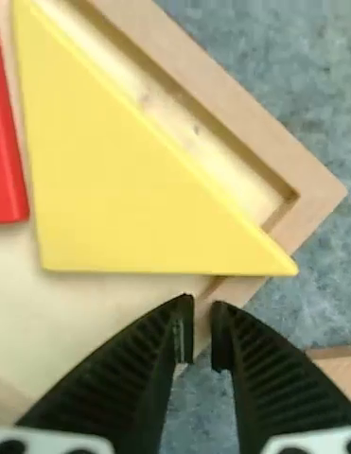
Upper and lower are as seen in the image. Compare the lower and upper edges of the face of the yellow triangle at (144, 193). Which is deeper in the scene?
lower
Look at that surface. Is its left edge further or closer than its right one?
further
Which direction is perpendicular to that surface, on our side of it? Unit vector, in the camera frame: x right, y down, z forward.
(-0.15, 0.23, -0.96)
